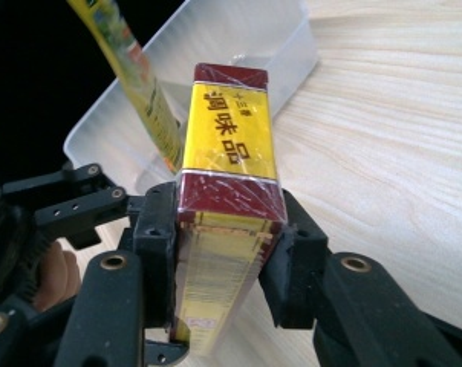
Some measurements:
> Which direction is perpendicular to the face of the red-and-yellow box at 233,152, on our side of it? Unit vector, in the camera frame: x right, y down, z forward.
[0.18, -0.62, -0.76]
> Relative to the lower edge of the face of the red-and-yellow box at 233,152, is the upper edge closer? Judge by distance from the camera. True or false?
false
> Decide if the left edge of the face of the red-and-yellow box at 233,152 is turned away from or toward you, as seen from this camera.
toward me
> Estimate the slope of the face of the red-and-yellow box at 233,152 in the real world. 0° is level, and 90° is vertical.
41 deg
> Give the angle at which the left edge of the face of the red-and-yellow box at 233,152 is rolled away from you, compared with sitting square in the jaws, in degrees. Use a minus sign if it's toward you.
-3
